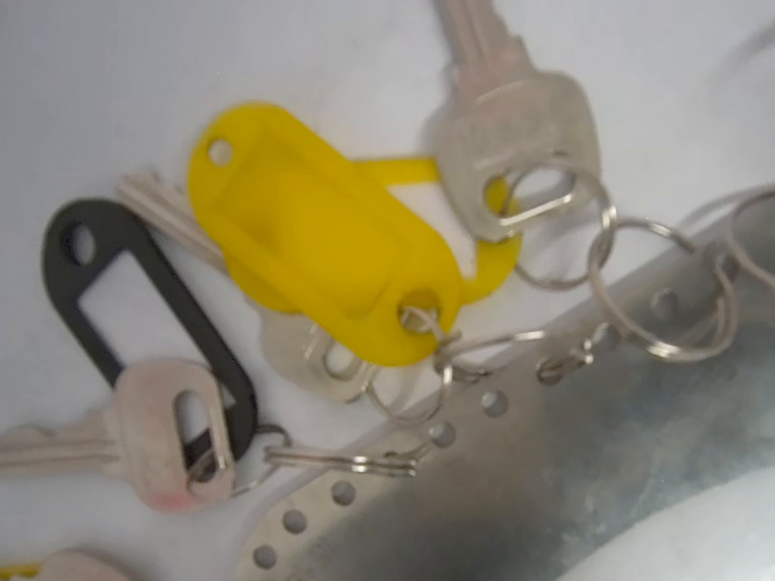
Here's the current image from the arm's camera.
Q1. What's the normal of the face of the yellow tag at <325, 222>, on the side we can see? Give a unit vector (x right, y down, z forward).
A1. x=-0.18, y=-0.20, z=-0.96

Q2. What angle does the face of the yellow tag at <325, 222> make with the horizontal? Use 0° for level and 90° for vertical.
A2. 4°

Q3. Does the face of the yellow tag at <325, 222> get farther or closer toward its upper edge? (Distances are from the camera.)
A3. farther

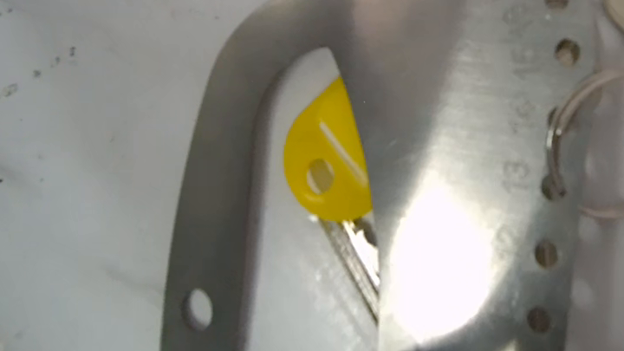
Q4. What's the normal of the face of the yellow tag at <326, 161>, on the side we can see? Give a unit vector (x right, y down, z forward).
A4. x=-0.54, y=0.08, z=-0.84

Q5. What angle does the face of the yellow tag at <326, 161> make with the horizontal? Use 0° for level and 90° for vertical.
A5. 3°

